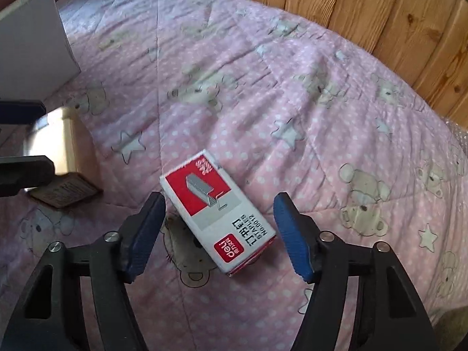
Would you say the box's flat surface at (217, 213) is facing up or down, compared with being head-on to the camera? up
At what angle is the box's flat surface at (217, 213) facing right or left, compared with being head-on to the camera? 2° right
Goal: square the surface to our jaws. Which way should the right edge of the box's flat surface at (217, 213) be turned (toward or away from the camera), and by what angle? turn it 2° toward the camera
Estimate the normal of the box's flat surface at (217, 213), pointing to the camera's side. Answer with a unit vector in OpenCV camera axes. (0.11, -0.41, -0.91)
